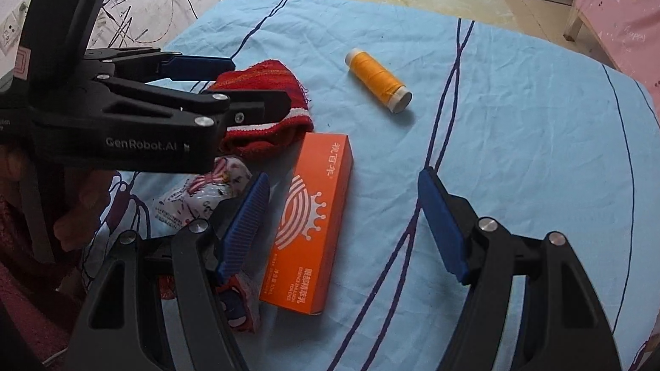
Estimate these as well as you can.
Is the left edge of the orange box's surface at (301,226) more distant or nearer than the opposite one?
More distant
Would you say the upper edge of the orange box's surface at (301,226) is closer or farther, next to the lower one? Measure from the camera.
Farther
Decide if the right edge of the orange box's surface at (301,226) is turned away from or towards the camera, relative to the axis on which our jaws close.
Towards the camera
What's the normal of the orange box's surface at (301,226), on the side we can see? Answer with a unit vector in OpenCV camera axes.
(-0.19, -0.41, -0.89)
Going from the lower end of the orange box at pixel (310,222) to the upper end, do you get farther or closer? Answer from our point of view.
Farther
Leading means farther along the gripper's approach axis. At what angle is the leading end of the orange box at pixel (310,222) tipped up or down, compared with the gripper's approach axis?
Up by 36 deg
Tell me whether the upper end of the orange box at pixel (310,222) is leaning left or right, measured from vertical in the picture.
Right
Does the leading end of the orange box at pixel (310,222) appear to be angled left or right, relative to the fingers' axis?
Right
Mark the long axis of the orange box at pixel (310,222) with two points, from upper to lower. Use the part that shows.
(330,131) and (292,311)
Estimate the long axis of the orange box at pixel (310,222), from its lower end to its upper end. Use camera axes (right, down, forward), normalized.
(0.18, -0.91, 0.37)
